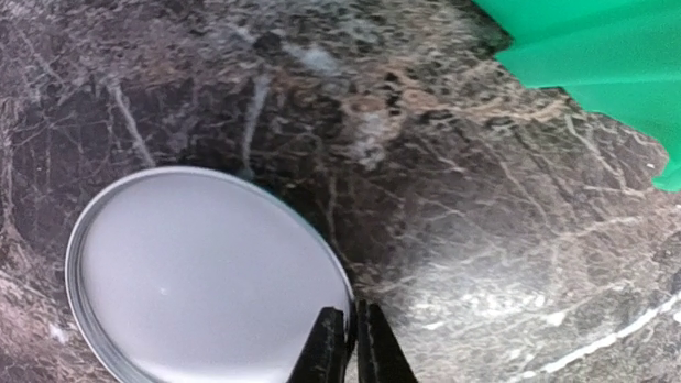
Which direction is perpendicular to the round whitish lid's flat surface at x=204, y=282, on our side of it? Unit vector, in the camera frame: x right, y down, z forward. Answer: x=0.03, y=0.21, z=-0.98
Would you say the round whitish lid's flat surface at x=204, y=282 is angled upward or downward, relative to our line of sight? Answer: Down
